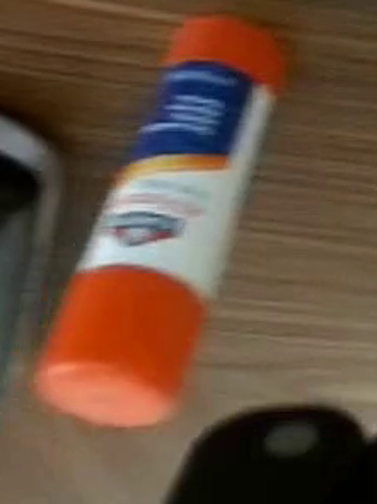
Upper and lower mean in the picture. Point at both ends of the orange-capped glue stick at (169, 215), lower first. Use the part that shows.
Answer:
(92, 422) and (242, 21)
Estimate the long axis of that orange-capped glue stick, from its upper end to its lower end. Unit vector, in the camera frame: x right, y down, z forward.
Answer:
(-0.26, 0.85, -0.47)
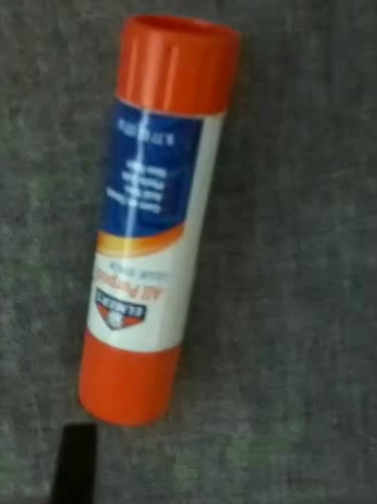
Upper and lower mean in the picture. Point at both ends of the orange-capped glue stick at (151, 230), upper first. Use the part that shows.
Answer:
(187, 18) and (118, 423)
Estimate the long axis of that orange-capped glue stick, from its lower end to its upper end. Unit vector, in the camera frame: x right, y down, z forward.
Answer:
(0.18, -0.91, -0.38)
